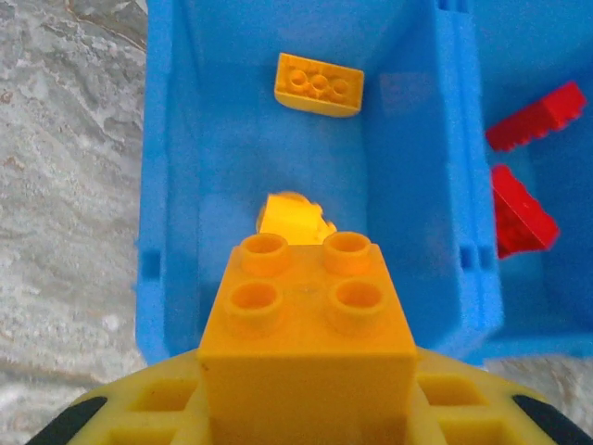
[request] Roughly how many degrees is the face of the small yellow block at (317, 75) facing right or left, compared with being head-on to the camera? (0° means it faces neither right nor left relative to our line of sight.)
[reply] 10 degrees right
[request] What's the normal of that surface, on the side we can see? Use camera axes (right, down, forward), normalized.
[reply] [0.11, 0.04, -0.99]
